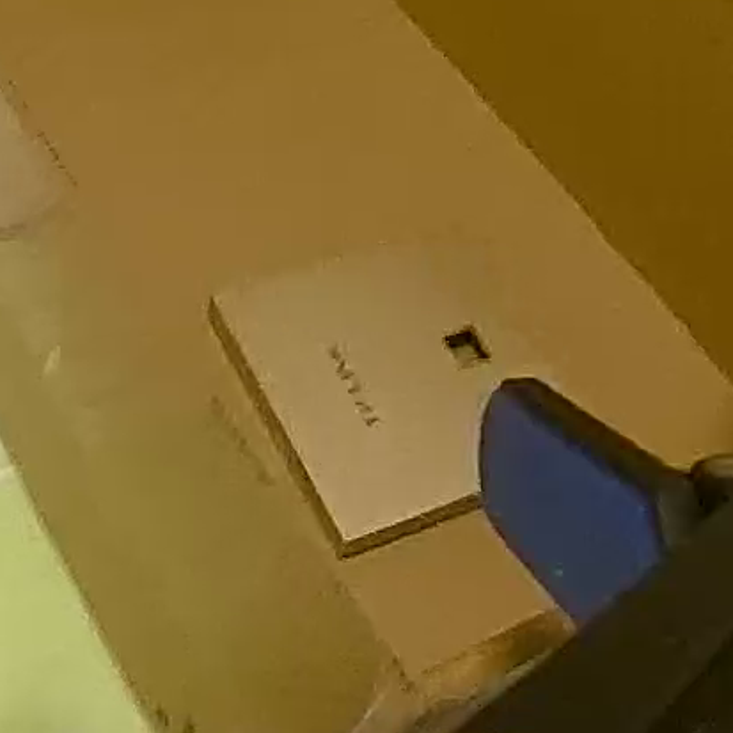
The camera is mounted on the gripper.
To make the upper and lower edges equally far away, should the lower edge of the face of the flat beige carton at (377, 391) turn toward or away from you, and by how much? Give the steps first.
Normal (right, down, forward): (0.26, -0.59, -0.76)
Result: Turn it 37° away from me.
